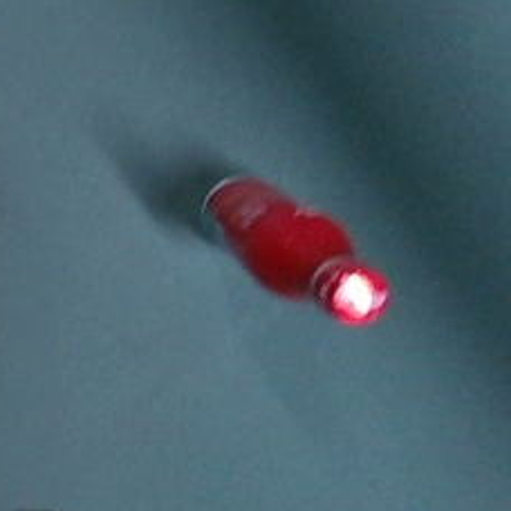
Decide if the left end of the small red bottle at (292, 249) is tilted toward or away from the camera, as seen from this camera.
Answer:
away from the camera
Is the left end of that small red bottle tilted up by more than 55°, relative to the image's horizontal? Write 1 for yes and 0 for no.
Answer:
0
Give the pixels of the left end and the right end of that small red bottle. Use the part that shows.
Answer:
(210, 191) and (381, 313)
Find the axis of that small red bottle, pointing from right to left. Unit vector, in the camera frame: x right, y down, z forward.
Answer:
[-0.38, -0.34, 0.86]
